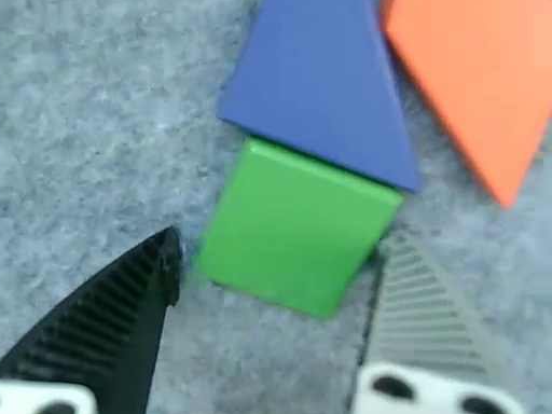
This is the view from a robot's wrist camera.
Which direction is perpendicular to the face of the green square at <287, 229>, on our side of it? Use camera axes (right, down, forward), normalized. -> [0.03, 0.45, -0.89]
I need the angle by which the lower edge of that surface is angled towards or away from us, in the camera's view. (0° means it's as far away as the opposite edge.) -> Away from us by 30 deg
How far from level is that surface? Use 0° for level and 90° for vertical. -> 3 deg
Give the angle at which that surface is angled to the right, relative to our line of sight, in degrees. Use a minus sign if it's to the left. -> 3
